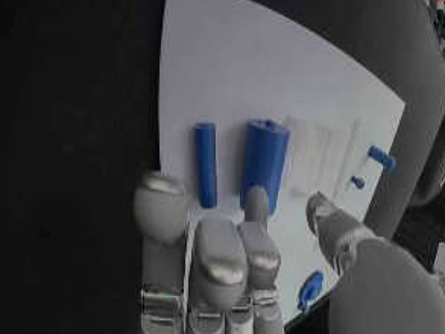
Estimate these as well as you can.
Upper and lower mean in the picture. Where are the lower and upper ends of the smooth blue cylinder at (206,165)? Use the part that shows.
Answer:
(208,207) and (205,123)
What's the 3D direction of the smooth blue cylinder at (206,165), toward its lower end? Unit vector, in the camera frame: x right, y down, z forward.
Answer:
(0.02, 0.92, 0.40)
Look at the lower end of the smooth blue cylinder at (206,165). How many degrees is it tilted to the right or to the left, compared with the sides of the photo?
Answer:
Right by 2°.
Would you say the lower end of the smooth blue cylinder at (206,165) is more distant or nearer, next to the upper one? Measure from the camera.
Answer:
More distant.
